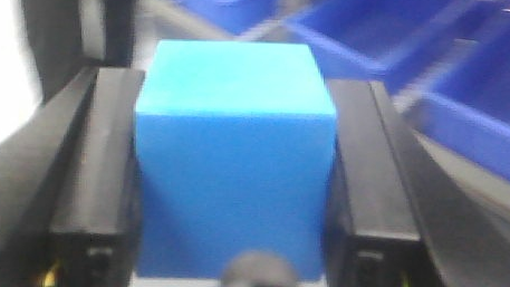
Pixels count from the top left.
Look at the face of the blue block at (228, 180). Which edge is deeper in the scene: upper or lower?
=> lower
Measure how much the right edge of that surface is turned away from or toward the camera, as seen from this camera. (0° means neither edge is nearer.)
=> 1° away
